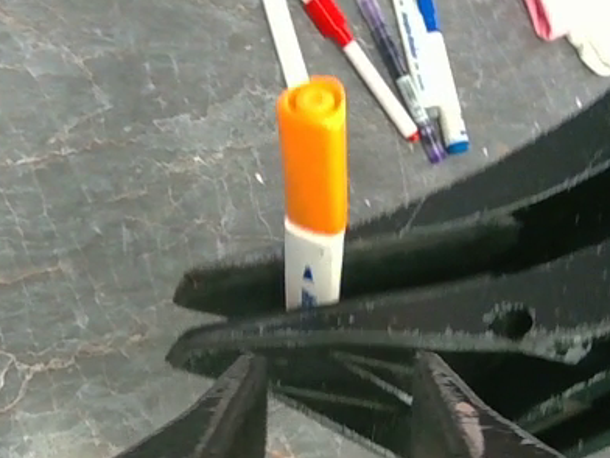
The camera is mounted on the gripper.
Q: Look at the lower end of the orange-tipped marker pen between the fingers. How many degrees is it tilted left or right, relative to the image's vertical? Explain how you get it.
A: Ends: lower (x=313, y=309); upper (x=314, y=76)
Result: 0 degrees
